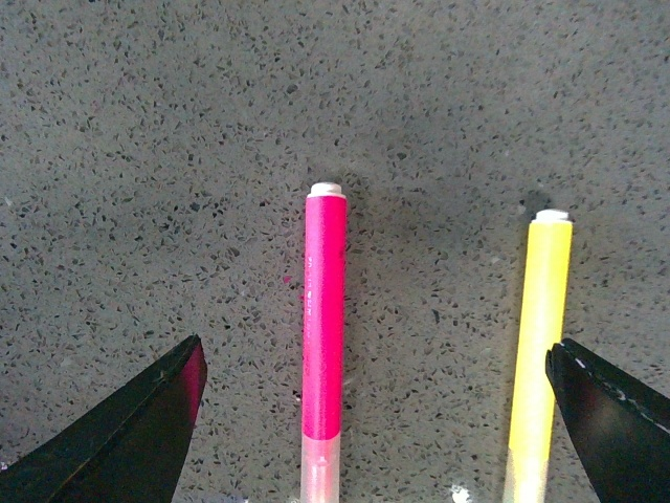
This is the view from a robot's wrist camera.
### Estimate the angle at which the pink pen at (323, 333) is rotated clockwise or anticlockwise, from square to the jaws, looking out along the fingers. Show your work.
Ends: upper (326, 183); lower (320, 502)
Axis, lower to upper (right, down, forward): (0.02, -1.00, 0.01)
Fingers: (0.00, -0.49, 0.87)
Result: 0 degrees

